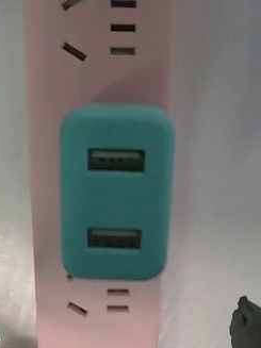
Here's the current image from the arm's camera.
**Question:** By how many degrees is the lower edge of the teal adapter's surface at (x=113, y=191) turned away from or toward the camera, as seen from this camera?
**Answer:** 10° away

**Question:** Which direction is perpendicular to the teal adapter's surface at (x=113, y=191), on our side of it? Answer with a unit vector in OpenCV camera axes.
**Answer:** x=0.02, y=0.14, z=-0.99

